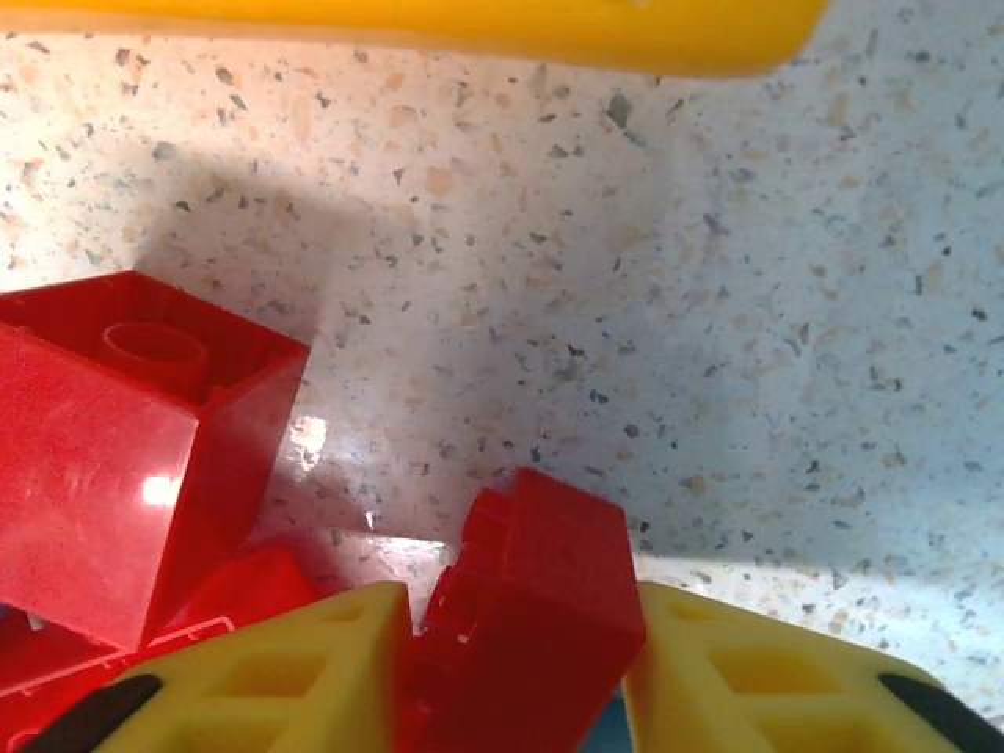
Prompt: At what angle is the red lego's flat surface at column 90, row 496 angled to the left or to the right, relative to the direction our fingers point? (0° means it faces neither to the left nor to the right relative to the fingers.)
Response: 3 degrees left

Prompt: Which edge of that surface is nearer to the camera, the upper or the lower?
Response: Upper

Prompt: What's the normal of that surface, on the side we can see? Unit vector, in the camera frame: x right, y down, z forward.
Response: x=-0.06, y=0.28, z=-0.96

